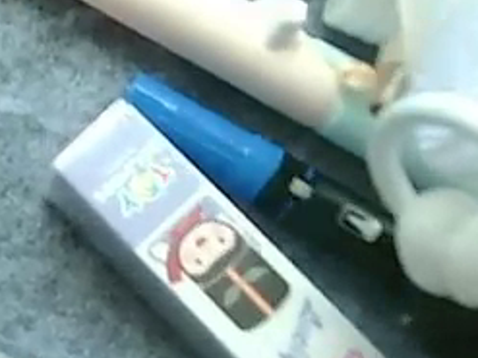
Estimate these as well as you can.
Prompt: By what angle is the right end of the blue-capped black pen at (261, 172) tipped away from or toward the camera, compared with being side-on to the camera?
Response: away by 8 deg

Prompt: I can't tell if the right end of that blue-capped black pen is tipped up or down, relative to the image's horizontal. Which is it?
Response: down

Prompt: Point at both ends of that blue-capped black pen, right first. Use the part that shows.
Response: (407, 268) and (128, 85)

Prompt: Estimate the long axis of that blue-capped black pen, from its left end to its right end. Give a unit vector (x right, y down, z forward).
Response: x=0.80, y=0.58, z=0.12

